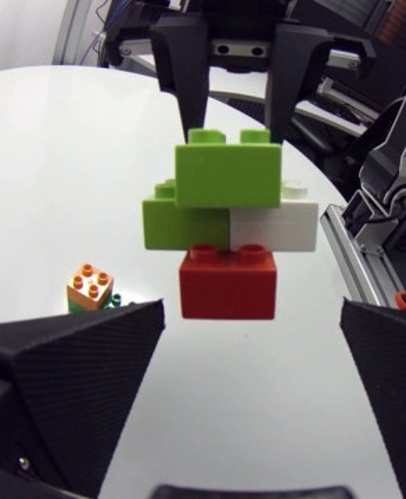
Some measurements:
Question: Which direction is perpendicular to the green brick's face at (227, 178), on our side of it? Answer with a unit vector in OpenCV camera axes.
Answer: [-0.09, 0.33, -0.94]

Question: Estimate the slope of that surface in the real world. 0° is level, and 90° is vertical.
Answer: 69°

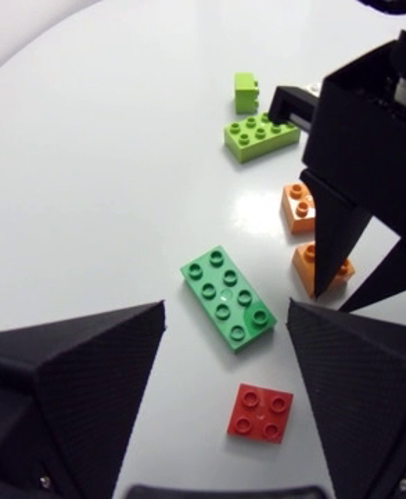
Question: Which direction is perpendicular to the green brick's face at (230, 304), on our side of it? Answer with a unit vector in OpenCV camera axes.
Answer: [-0.08, -0.46, -0.89]

